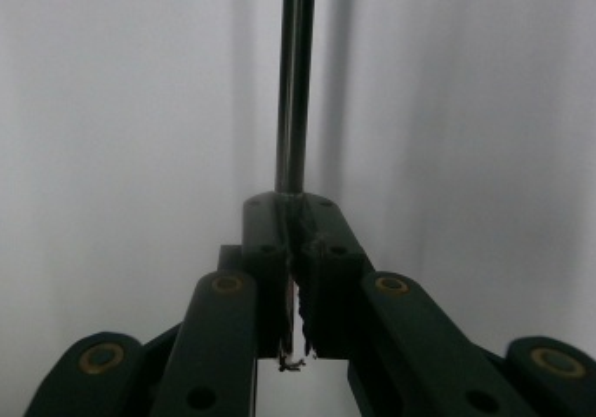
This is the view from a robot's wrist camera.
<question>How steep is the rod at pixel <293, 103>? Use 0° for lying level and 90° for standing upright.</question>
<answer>6°</answer>
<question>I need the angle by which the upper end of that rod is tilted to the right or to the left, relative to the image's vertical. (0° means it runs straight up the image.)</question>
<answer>right by 2°</answer>
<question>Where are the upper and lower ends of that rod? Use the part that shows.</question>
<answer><297, 0> and <290, 193></answer>
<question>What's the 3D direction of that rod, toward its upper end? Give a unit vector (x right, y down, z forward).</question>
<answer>[0.04, -0.95, -0.32]</answer>
